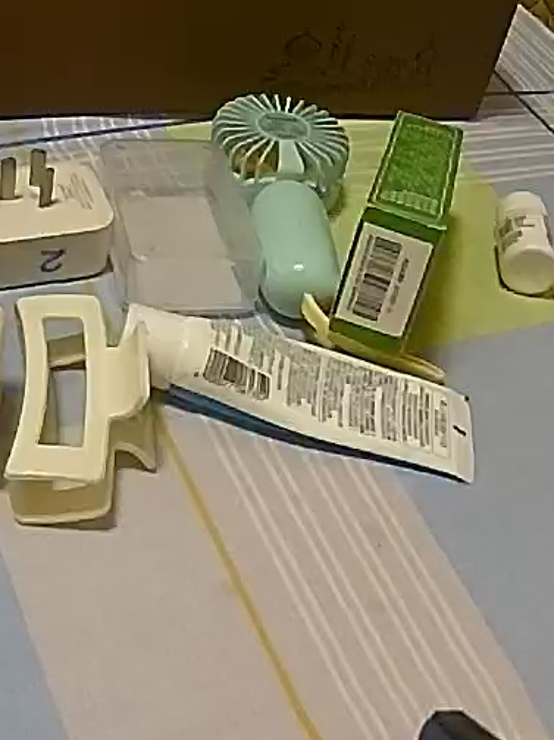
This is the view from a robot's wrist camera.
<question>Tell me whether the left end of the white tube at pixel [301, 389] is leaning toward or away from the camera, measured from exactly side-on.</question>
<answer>toward</answer>
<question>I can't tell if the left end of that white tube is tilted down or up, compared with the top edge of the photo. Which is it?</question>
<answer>up</answer>
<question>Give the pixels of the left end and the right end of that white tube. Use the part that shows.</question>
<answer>[118, 339] and [483, 441]</answer>
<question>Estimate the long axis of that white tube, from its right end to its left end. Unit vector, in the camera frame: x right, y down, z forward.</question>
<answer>x=-0.93, y=-0.26, z=-0.27</answer>
